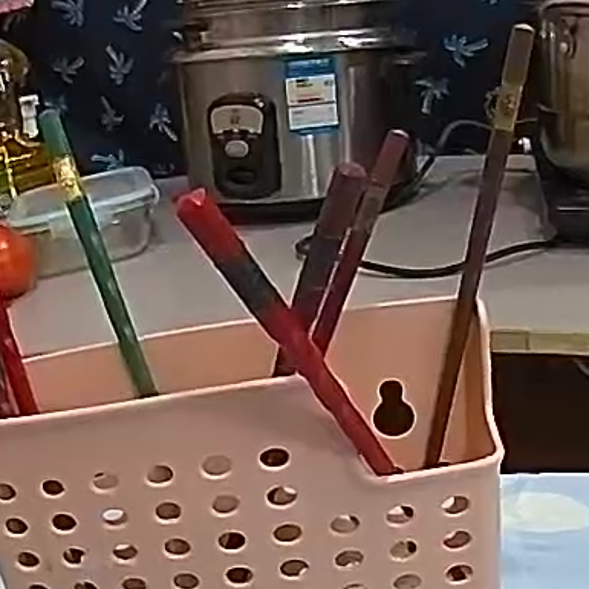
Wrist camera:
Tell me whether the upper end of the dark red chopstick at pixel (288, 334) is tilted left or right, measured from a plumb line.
left
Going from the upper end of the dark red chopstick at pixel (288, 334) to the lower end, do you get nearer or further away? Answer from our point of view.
further away
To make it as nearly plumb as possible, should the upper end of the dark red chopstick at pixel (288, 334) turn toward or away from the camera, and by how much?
turn it away from the camera by 29 degrees
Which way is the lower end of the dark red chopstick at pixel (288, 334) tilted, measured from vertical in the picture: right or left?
right
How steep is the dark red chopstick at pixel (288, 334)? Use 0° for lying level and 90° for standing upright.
56 degrees
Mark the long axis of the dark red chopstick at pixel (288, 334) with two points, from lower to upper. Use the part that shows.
(390, 477) and (184, 194)
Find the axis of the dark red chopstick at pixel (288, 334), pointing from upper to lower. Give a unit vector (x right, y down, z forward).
[0.41, 0.61, 0.68]
